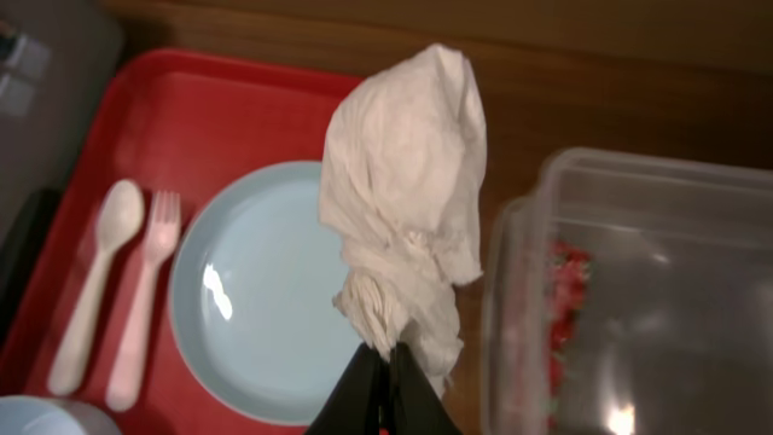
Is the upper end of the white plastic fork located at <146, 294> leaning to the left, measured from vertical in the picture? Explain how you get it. Ends: upper <172, 192>; lower <116, 411>
Result: No
